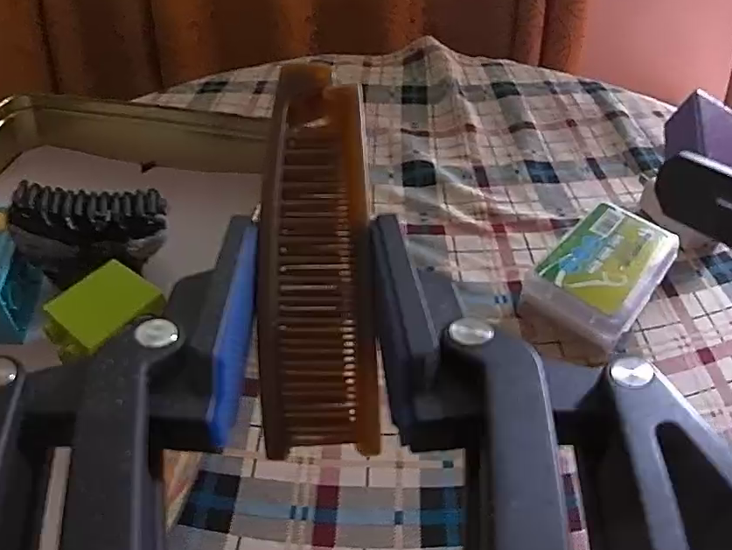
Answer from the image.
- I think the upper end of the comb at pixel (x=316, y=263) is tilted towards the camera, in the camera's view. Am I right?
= no
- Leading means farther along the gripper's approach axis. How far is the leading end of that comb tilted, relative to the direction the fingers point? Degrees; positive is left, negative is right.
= -1
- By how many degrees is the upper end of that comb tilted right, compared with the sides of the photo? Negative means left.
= 0
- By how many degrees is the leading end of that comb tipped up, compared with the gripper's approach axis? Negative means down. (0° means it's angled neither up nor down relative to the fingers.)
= 36
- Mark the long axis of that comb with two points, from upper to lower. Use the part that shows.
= (x=317, y=63) and (x=314, y=460)
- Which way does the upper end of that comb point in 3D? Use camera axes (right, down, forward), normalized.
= (-0.04, -0.94, 0.34)
